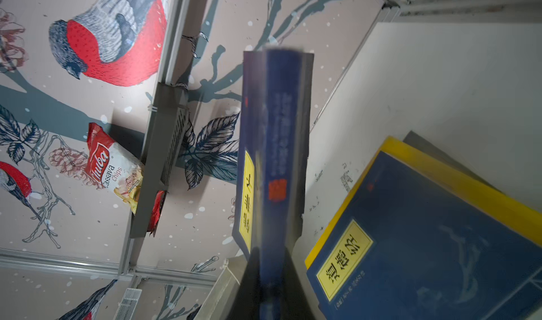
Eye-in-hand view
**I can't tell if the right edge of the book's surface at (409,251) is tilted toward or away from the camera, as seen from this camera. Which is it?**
Toward.

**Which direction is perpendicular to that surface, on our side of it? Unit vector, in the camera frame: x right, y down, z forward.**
(-0.86, -0.20, -0.48)

